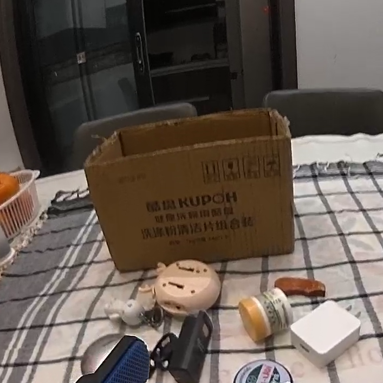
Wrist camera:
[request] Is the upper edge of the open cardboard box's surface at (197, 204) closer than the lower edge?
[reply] yes
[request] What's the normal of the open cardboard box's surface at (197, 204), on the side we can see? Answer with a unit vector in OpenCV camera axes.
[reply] (-0.10, 0.45, -0.89)
